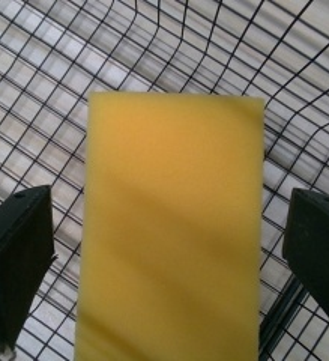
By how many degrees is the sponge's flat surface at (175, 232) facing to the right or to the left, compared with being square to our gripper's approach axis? Left by 2 deg
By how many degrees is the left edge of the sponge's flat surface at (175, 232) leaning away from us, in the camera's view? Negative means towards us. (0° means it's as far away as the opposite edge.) -5
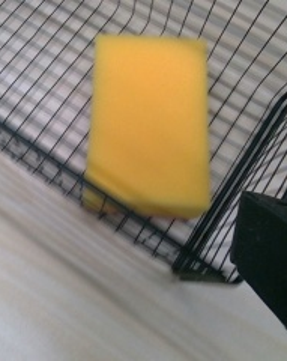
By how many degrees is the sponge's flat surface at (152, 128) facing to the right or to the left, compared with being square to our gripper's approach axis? Left by 3 deg
